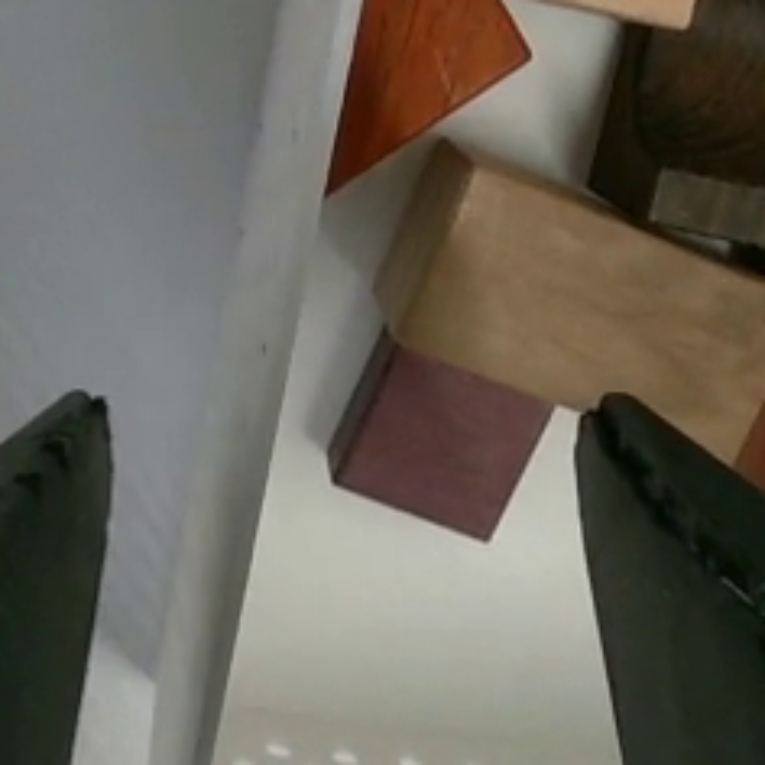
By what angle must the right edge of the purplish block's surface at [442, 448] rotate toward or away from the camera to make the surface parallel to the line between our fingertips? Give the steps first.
Normal (right, down, forward): (0.09, 0.42, -0.90)
Line between the fingertips: (1.00, -0.01, 0.02)
Result: Turn it 4° toward the camera.
